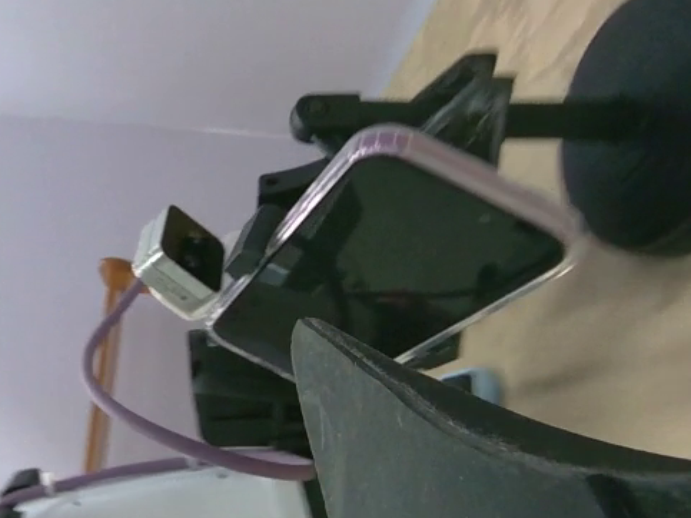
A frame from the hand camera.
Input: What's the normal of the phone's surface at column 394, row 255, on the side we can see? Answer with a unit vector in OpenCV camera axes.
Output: [-0.18, 0.71, -0.68]
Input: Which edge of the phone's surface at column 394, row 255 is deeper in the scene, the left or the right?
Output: the left edge
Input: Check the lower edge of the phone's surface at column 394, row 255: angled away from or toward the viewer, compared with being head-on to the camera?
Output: away from the viewer
